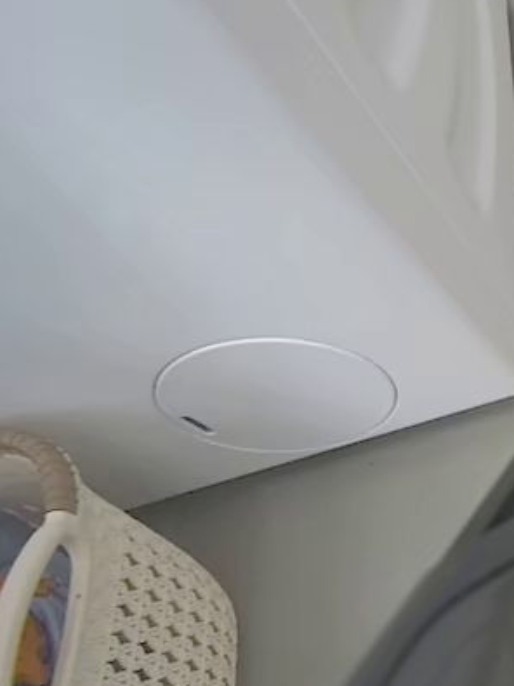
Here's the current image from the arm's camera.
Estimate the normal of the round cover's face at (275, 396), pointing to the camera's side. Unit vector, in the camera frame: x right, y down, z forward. (-0.11, 0.83, -0.55)
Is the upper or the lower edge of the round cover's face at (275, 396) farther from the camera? The lower edge.
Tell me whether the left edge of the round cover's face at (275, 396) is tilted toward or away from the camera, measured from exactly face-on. Away from the camera.
